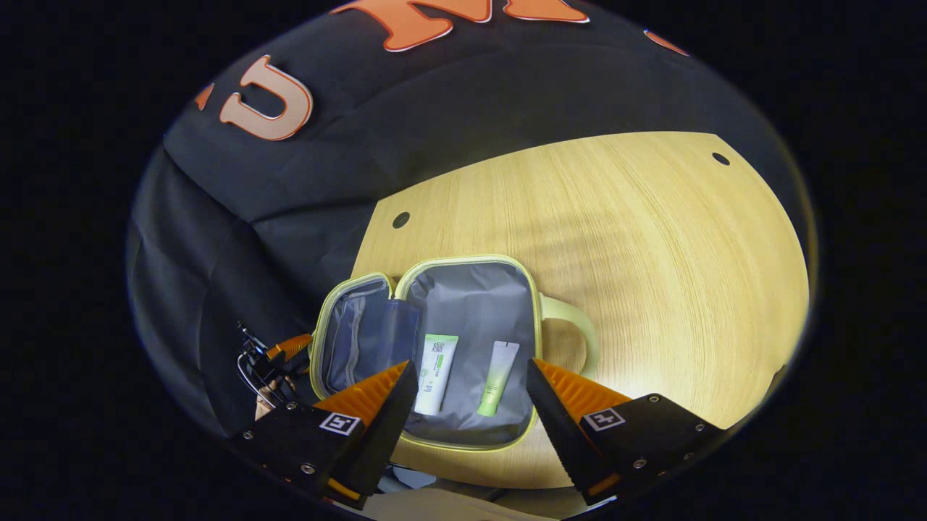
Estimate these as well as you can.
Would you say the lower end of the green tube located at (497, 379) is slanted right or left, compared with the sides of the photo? Left
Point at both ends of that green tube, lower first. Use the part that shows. (485, 416) and (507, 341)
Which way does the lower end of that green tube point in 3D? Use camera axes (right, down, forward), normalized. (-0.23, 0.89, -0.39)
